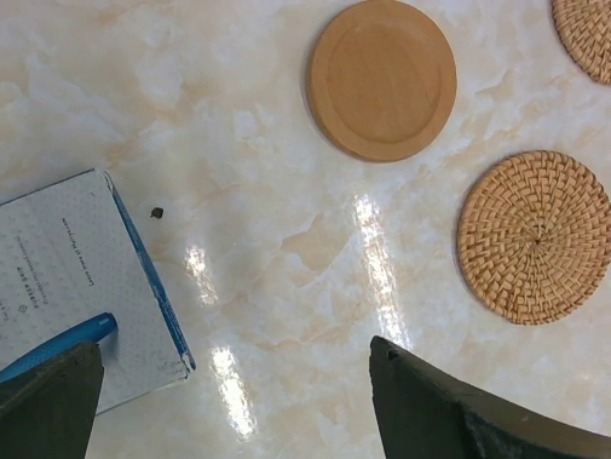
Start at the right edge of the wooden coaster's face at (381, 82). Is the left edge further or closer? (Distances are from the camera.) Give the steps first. Normal (right, down, forward): [0.30, -0.04, -0.95]
Result: Closer.
